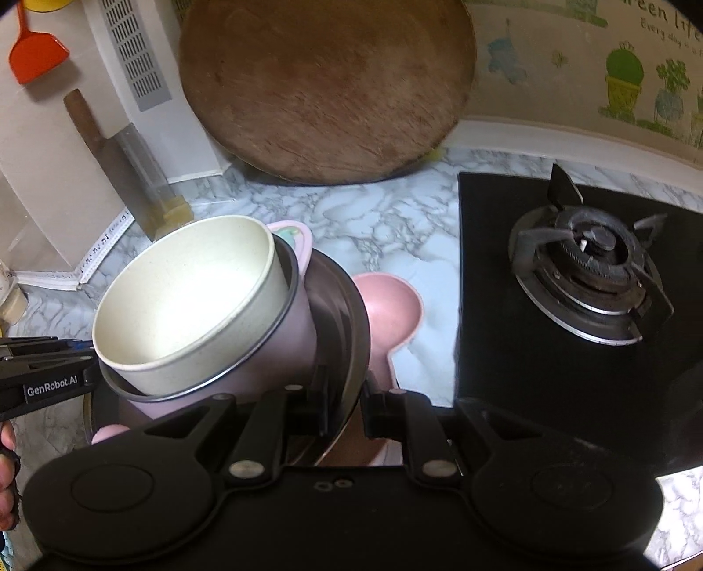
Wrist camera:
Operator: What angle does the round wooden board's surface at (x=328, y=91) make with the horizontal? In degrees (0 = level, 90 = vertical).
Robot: 87 degrees
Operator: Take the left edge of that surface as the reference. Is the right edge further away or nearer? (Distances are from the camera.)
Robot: Nearer
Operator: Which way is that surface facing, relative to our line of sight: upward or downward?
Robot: Down
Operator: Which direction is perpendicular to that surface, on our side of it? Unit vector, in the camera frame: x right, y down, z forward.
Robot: x=-0.14, y=0.79, z=-0.59
